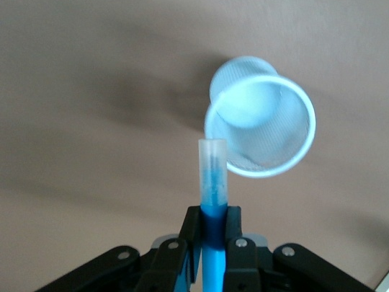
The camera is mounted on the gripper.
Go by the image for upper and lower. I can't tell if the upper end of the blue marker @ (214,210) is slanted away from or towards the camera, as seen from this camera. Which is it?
towards the camera
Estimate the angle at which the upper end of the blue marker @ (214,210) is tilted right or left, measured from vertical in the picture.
left by 1 deg
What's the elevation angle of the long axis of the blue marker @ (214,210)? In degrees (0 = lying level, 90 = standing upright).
20 deg
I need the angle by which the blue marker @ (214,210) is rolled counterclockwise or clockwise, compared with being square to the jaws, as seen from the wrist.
0 deg
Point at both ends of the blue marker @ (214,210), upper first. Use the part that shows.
(213,139) and (214,291)
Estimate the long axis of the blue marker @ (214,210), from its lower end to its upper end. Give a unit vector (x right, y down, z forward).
[-0.01, -0.99, -0.10]
